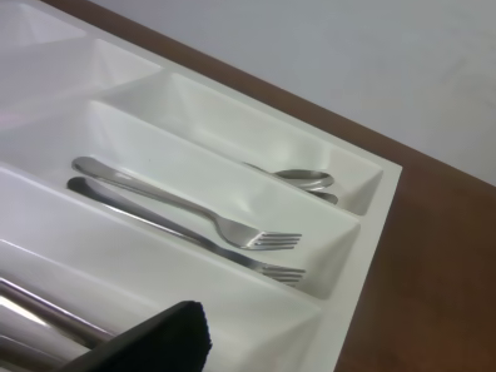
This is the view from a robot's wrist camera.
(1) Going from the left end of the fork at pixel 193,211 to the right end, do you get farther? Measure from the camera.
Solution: No.
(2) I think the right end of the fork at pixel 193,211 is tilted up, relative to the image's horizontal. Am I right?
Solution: No.
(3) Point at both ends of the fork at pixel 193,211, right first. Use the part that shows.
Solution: 292,255 and 75,157
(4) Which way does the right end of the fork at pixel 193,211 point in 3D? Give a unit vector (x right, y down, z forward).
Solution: x=0.86, y=0.42, z=-0.28
